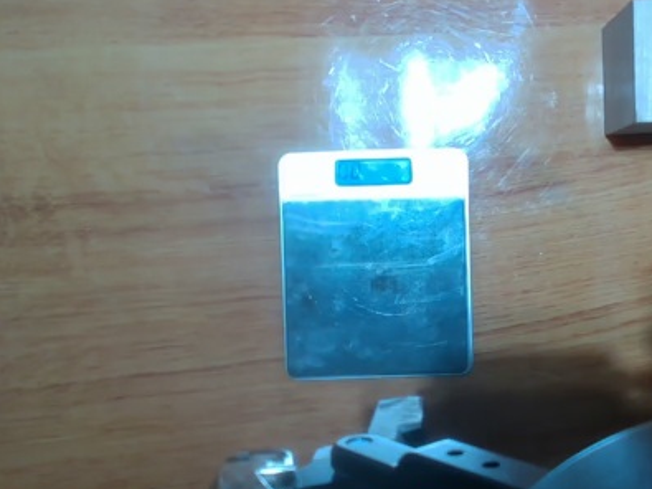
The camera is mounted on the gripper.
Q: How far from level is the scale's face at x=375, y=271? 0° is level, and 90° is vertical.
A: 2°.
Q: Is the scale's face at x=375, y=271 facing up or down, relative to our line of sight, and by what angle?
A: Down by 4°.
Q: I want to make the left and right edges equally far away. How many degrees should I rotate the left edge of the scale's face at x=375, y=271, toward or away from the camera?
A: Turn it toward the camera by 2°.
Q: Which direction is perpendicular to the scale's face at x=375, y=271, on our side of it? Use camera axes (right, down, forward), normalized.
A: (-0.10, 0.03, -0.99)
